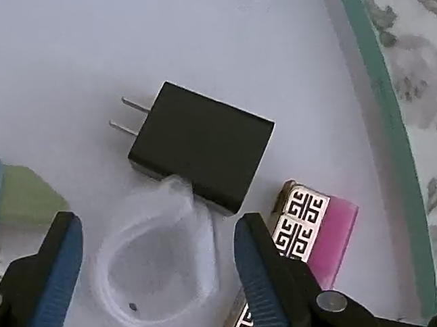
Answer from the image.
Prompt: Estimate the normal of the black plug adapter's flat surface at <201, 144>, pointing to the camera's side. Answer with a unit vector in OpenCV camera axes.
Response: [0.07, -0.20, -0.98]

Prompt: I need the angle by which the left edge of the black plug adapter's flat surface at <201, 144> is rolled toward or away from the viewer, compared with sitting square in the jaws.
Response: 5 degrees away.

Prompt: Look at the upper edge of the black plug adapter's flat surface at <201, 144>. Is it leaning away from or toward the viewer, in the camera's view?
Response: Away.

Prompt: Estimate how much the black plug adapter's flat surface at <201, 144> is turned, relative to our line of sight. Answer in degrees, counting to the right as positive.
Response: 2

